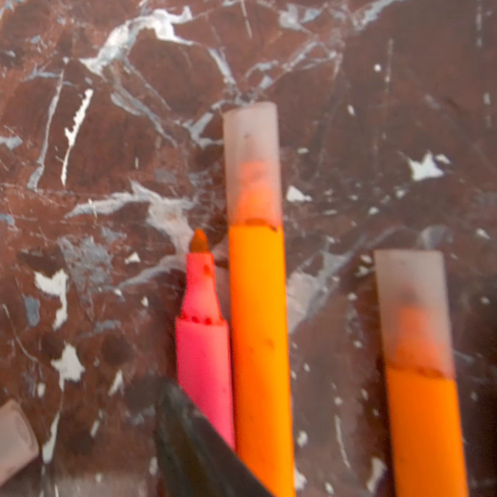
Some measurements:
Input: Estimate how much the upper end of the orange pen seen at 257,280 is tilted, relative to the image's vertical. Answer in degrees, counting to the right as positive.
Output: -2
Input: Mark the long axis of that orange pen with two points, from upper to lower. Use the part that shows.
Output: 252,103 and 263,492
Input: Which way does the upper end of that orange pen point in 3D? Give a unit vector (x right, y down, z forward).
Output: x=0.01, y=-1.00, z=-0.03
